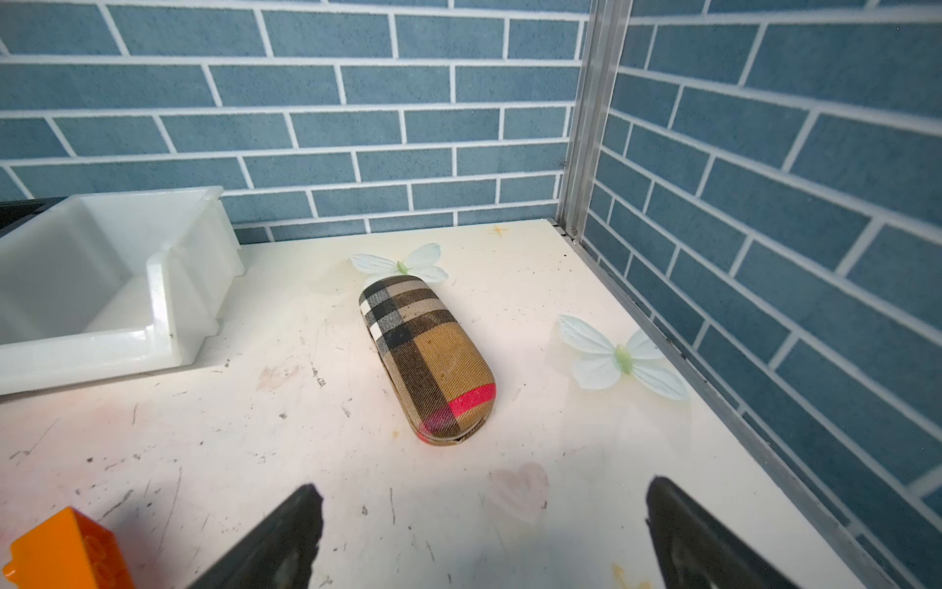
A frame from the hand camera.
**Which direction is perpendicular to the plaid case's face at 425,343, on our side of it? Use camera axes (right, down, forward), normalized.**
x=-0.12, y=-0.73, z=-0.67

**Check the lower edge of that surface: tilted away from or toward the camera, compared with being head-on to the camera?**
Toward

